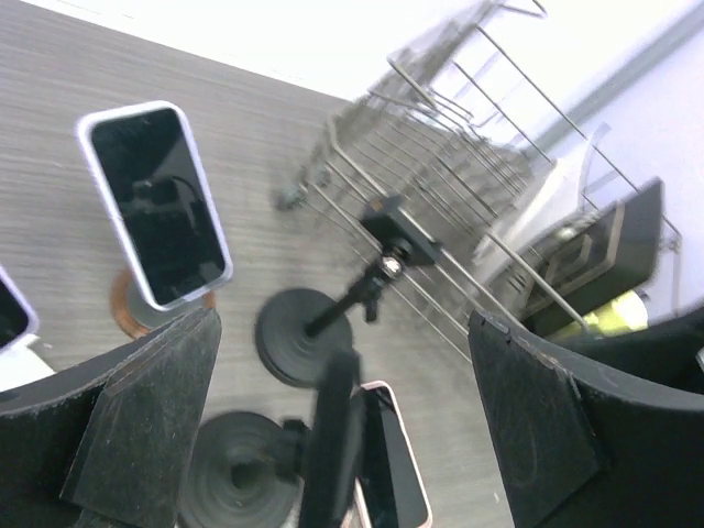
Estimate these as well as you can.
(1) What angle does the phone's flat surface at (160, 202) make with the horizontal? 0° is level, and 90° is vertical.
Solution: 40°.
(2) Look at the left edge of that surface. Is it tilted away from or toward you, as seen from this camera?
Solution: Toward me.
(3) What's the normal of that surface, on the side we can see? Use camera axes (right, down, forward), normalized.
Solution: [0.73, 0.18, -0.66]
